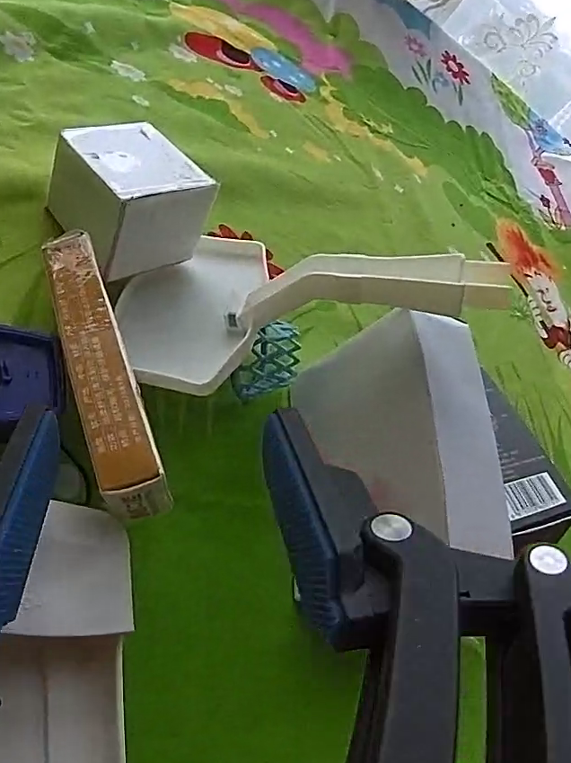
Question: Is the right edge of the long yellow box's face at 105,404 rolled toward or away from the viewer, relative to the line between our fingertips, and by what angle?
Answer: Toward the viewer by 9°

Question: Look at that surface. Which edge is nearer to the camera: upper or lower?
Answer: The lower edge

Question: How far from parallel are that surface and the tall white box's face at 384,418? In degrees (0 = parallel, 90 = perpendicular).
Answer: 55°

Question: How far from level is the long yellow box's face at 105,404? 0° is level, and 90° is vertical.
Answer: 34°

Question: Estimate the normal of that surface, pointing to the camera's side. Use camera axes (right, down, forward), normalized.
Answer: x=0.05, y=-0.43, z=-0.90

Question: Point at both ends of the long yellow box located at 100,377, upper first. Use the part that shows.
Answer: 61,235 and 142,517

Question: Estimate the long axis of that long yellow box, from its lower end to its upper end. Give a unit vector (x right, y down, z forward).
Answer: x=-0.41, y=-0.83, z=0.38

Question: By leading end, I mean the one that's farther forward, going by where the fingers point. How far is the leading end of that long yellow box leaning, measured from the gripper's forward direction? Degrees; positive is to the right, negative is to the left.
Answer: -20

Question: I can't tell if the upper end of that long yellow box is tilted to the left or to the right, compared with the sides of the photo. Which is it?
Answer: To the left

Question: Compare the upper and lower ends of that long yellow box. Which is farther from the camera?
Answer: The upper end

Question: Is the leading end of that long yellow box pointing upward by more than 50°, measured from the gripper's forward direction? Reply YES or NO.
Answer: NO

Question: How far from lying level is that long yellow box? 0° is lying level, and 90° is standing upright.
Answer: 11°

